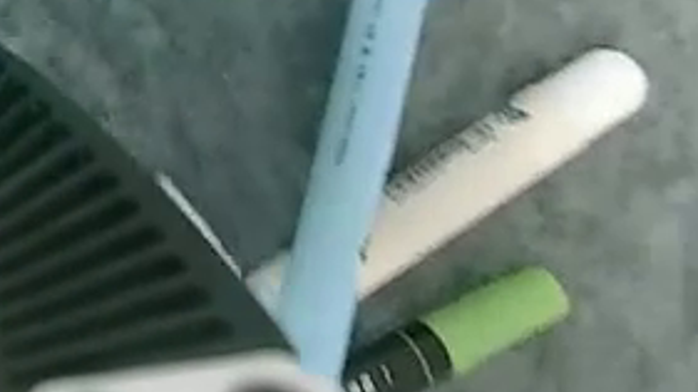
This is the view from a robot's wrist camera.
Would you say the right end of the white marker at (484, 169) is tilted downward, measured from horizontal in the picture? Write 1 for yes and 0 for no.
0
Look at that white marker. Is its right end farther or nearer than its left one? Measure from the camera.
farther
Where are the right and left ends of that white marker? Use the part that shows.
(632, 59) and (342, 273)
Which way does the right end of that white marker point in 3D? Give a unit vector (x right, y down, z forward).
x=0.78, y=-0.60, z=0.17
